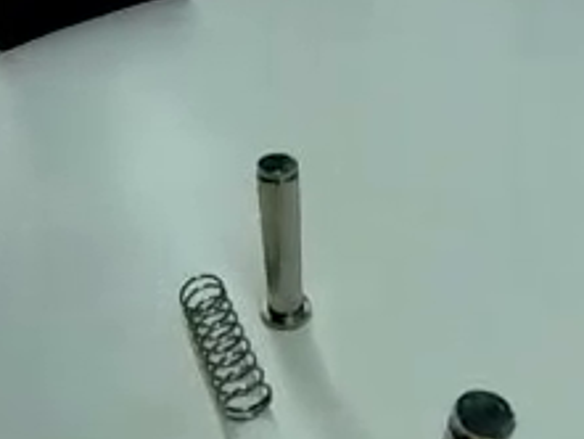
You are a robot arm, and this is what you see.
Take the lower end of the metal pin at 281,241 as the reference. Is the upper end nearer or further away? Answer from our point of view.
nearer
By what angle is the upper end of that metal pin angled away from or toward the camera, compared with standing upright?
toward by 1°
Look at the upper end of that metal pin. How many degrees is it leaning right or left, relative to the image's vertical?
left by 4°
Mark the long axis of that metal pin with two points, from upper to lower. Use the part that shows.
275,154 and 288,329
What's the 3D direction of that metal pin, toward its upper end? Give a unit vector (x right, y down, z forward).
[-0.04, -0.80, -0.59]
